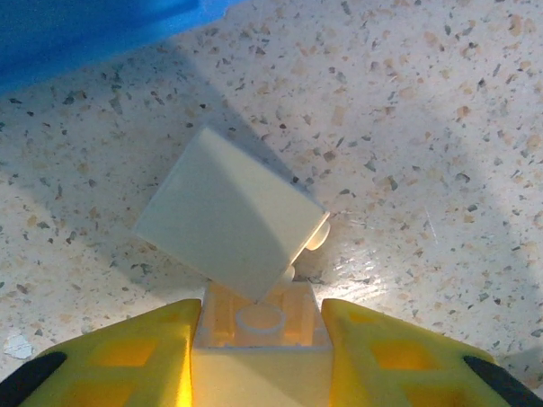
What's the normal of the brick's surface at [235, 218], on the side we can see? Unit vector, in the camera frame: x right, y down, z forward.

x=0.11, y=0.25, z=-0.96

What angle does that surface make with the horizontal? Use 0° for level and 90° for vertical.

1°

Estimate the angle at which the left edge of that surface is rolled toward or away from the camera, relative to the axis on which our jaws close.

5° toward

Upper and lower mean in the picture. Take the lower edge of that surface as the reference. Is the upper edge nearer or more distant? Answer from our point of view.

nearer

